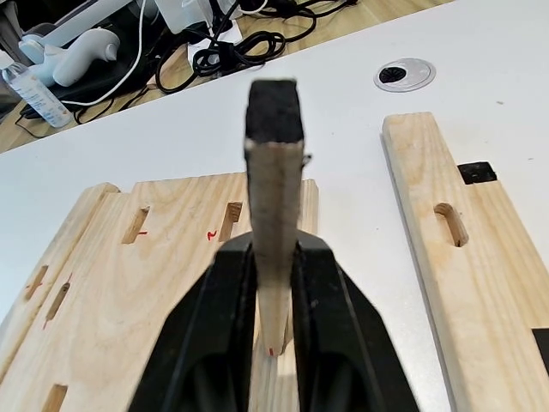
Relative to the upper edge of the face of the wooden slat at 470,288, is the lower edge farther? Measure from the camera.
No.
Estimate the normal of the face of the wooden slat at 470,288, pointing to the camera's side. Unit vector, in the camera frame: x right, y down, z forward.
[-0.20, -0.58, -0.79]
